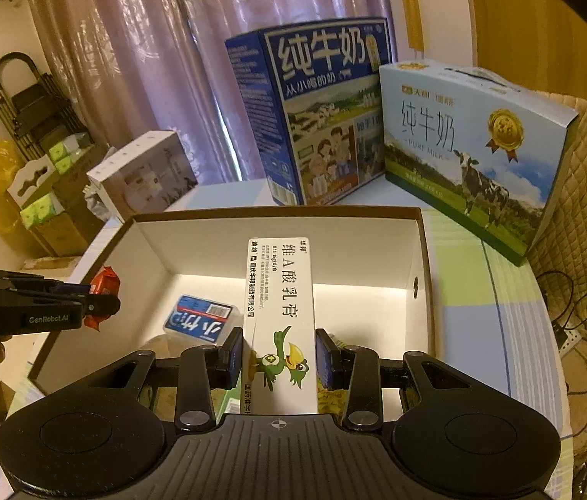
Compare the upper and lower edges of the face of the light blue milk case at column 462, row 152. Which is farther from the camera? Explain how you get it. Normal (right, down, forward): (-0.84, 0.47, -0.26)
Result: lower
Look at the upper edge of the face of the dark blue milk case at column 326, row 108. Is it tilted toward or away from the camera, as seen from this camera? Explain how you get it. Normal (right, down, forward): (0.57, 0.50, -0.65)
Result: toward
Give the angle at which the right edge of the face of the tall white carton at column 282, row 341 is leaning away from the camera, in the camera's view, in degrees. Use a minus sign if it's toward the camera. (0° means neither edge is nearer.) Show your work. Normal (right, down, forward): (-0.02, -0.60, -0.80)
Result: -3
